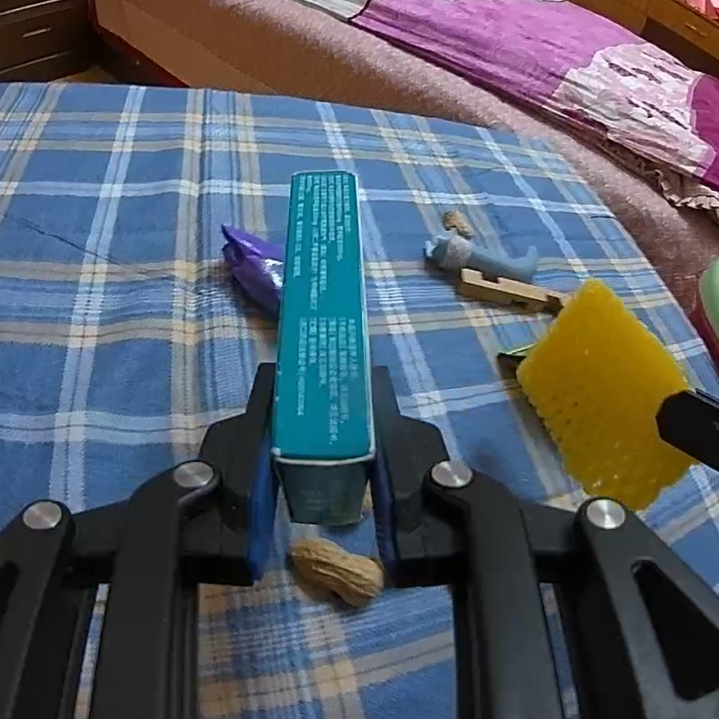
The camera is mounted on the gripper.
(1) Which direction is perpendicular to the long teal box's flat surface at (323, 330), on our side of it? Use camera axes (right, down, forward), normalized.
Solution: [0.00, -0.54, -0.84]
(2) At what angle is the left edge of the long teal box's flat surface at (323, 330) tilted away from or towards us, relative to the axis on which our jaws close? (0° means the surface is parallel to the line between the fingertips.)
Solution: Away by 3 deg
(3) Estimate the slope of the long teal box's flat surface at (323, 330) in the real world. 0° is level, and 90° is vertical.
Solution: 16 deg
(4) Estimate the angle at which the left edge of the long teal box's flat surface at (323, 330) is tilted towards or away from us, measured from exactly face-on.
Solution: Away by 4 deg
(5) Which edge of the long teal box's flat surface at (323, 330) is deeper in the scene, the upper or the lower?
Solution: Upper
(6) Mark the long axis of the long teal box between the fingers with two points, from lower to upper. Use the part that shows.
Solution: (321, 524) and (326, 171)
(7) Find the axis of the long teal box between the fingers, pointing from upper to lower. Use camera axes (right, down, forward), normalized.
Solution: [0.03, 0.85, -0.52]
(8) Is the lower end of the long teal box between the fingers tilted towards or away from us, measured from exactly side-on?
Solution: Towards
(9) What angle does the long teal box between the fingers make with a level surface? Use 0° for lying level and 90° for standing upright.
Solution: 4 deg
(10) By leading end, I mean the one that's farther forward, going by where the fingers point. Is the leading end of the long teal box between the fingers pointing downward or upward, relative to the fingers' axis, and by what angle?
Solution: Up by 31 deg
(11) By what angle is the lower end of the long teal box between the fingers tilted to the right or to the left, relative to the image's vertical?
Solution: Left by 1 deg
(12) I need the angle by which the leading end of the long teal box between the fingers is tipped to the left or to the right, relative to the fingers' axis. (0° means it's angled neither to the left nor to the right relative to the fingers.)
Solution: Right by 1 deg
